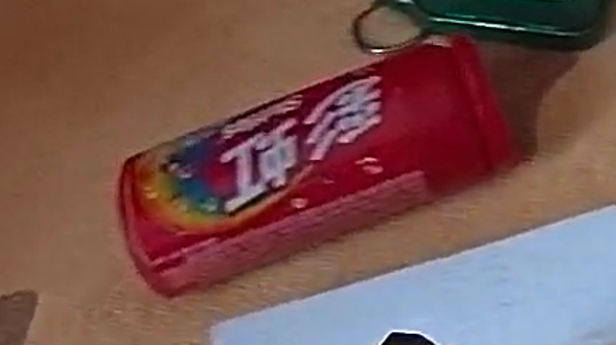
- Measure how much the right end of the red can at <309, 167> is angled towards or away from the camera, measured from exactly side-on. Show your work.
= Ends: right <496, 93>; left <127, 245>
Axis, left to right (right, down, forward): (0.92, -0.37, -0.12)
Result: Towards the camera by 7 degrees.
